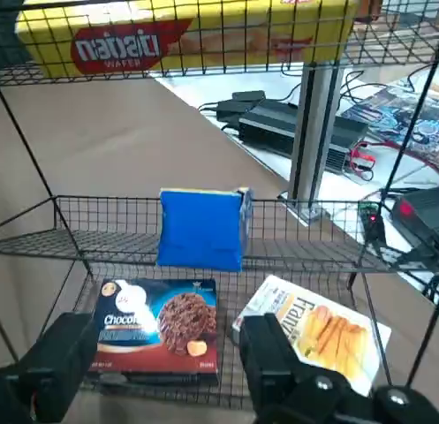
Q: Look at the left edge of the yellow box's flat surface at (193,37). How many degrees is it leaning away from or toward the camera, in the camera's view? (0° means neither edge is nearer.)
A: Away by 6°
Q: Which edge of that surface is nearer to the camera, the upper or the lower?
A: Upper
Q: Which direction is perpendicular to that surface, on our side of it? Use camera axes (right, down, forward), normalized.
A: (-0.05, 0.85, -0.52)
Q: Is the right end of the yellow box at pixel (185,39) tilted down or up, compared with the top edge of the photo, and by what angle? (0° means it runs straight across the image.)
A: Up by 1°
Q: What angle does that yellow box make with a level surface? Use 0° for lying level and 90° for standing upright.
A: 2°
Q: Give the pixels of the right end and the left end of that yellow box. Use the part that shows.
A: (351,36) and (18,44)
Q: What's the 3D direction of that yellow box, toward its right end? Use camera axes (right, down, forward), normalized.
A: (1.00, 0.04, -0.05)
